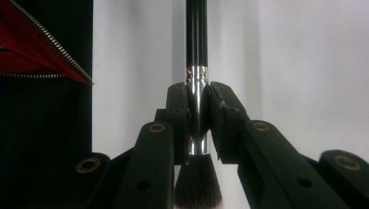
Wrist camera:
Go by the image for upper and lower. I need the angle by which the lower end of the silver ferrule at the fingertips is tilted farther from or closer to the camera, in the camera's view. 5 degrees farther
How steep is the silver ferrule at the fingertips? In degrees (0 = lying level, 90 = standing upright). 10 degrees
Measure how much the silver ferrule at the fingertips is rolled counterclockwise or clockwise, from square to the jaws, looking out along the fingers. 1 degree CCW
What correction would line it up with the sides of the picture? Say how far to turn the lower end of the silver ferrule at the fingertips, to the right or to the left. 0 degrees
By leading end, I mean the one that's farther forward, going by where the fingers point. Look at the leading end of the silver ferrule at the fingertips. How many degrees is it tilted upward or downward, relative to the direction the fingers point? 75 degrees up
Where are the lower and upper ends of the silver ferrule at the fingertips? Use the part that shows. <198, 154> and <198, 66>
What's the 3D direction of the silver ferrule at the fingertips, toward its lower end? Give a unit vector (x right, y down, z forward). [0.01, 1.00, 0.06]
